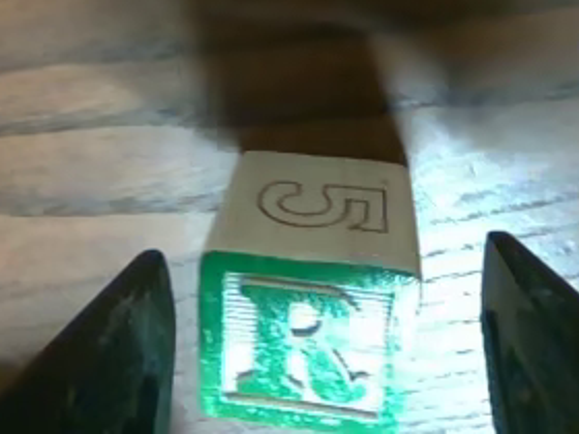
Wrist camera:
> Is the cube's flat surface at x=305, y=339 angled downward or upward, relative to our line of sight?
Downward.
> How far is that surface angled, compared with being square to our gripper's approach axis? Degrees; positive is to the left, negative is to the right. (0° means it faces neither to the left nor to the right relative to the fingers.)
5
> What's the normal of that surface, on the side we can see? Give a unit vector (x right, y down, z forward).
(-0.12, 0.50, -0.86)
